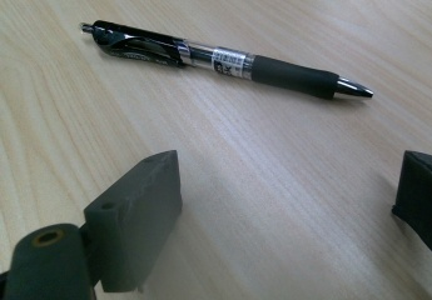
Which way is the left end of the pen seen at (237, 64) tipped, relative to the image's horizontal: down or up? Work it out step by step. Ends: left (80, 31); right (372, 94)
Result: Up
